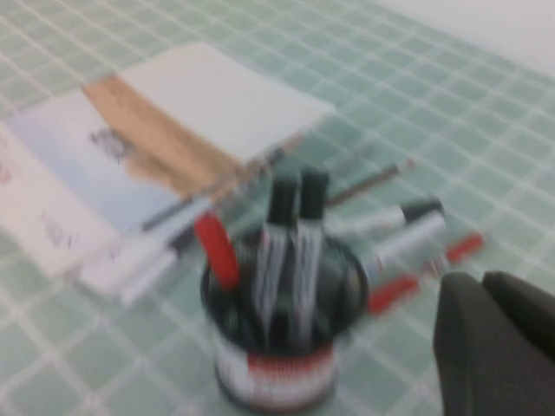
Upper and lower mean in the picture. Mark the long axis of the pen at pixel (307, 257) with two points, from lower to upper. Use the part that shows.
(299, 347) and (316, 170)
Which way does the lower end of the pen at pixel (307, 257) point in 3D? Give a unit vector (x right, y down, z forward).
(-0.08, 0.99, 0.15)
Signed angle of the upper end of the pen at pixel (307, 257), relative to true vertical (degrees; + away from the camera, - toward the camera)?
37
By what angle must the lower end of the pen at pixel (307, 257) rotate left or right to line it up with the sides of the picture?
turn it 5° right
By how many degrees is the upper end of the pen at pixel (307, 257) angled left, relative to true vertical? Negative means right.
3
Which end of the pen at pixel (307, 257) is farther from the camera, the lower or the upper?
the lower end
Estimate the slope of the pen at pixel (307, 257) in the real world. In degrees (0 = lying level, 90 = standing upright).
53°
